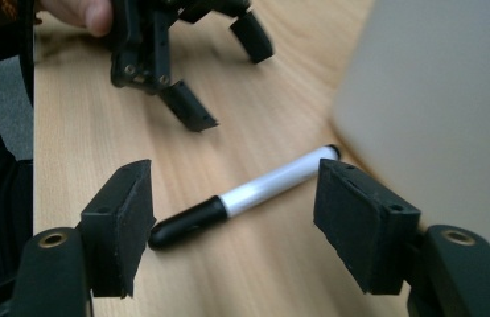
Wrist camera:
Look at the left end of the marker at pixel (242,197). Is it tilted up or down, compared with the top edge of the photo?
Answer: down
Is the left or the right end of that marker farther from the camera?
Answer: right
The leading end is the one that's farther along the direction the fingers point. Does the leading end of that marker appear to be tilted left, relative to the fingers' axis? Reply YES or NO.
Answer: NO
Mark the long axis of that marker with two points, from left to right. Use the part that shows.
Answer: (148,242) and (339,152)
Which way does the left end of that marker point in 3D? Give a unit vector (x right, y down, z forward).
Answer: x=-0.84, y=0.36, z=-0.40
